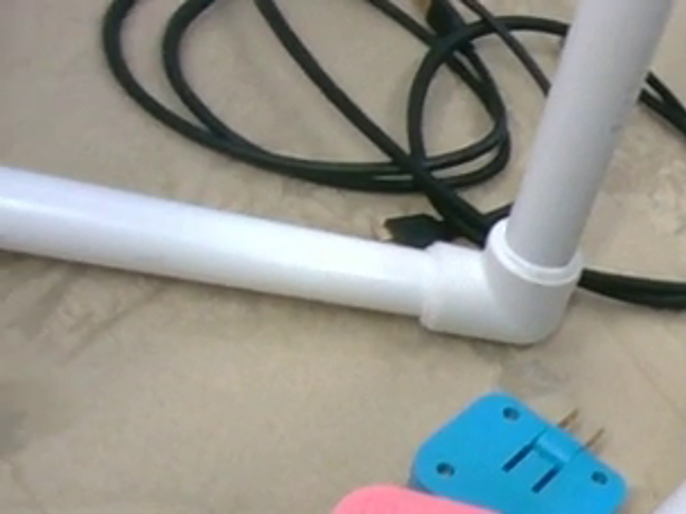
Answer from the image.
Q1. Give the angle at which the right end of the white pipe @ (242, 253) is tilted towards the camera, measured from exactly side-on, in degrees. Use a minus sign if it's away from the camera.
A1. -1

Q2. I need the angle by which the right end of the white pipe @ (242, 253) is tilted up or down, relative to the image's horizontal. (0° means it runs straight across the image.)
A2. down by 10°

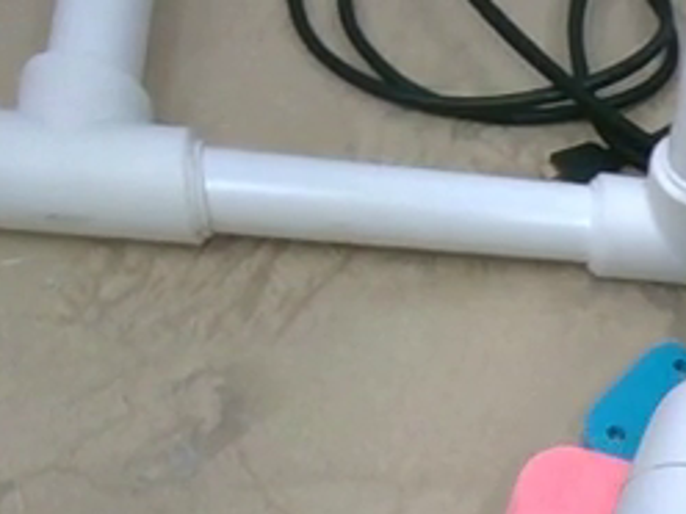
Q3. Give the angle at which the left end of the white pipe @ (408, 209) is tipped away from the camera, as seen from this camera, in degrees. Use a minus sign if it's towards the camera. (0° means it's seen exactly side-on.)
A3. 1

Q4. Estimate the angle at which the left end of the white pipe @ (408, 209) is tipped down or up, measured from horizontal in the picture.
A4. up by 5°

